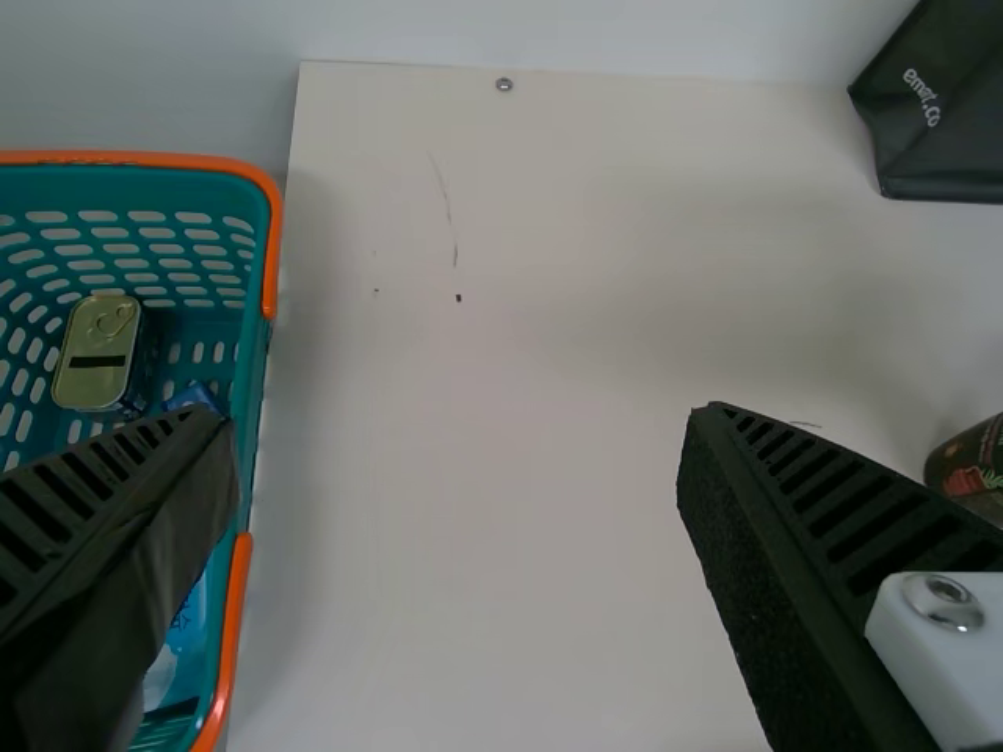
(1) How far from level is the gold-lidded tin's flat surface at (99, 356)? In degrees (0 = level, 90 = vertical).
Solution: 1°
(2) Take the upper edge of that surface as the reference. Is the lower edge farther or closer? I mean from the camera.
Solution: closer
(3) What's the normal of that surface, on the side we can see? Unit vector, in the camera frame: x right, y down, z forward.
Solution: (0.07, -0.37, -0.93)
